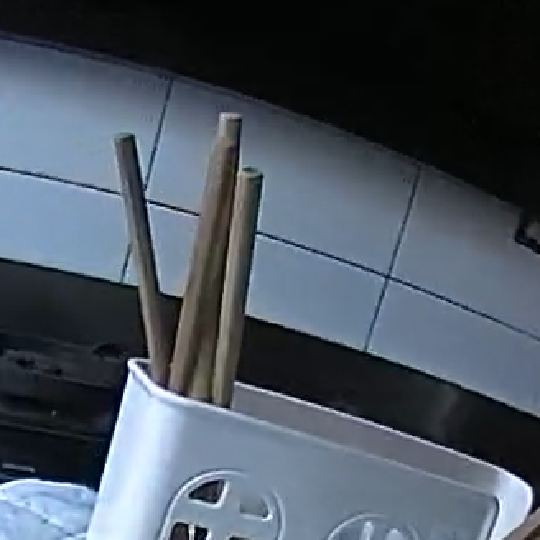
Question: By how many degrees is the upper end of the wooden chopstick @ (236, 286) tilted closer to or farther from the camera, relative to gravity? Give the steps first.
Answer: Ends: upper (249, 167); lower (220, 405)
Axis, lower to upper (right, down, forward): [0.15, -0.89, -0.42]
Up: [0.29, -0.96, -0.04]
Result: Closer to the camera by 23 degrees

